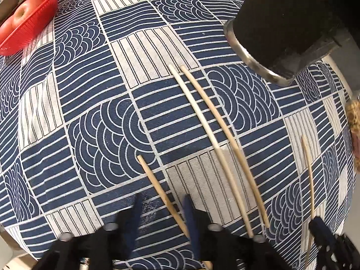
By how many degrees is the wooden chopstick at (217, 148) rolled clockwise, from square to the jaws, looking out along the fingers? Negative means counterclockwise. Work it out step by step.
Ends: upper (168, 64); lower (251, 238)
Axis, lower to upper (right, down, forward): [-0.46, -0.89, 0.08]
Fingers: [-0.13, -0.10, 0.99]
Result: -28
